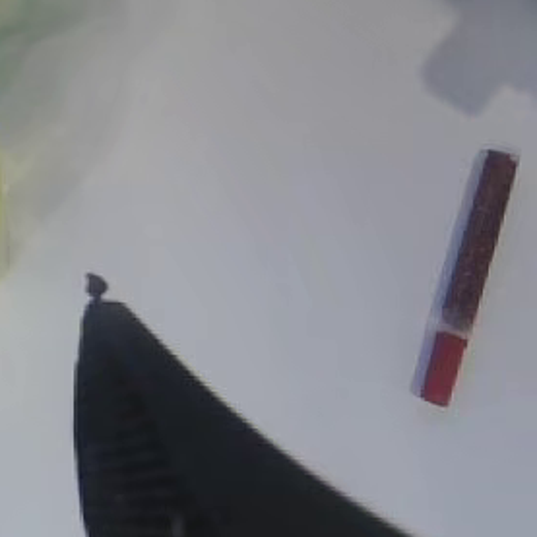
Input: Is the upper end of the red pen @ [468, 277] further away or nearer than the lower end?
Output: further away
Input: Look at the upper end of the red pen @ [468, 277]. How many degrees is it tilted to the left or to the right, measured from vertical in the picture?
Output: 16 degrees right
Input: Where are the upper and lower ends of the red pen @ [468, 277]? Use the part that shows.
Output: [504, 152] and [432, 403]
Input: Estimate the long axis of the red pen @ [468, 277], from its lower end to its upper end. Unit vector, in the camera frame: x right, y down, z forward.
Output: [0.32, -0.92, 0.22]
